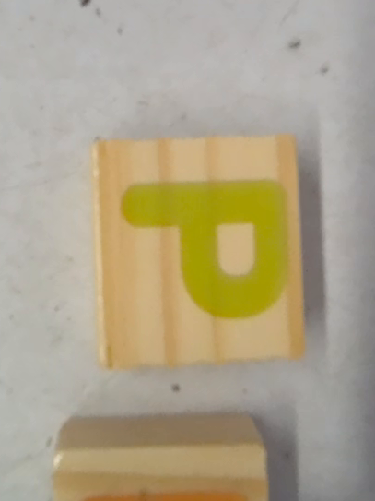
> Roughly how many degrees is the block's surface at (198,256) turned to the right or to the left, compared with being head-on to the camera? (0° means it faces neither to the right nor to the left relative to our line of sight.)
To the right by 8 degrees.
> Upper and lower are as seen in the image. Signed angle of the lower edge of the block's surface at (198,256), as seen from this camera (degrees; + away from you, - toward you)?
3
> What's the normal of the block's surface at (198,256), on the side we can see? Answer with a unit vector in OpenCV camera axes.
(0.12, 0.04, -0.99)
